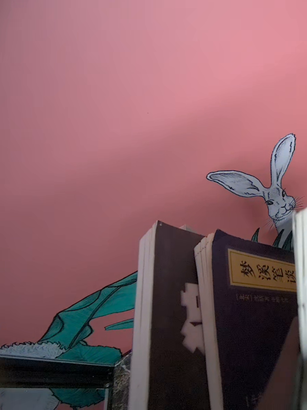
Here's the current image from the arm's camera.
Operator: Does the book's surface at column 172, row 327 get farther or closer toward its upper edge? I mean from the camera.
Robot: Farther.
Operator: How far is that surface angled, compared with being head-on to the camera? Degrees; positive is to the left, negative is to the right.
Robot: -30
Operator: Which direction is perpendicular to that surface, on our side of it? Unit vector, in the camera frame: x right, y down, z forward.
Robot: (0.46, -0.67, -0.58)
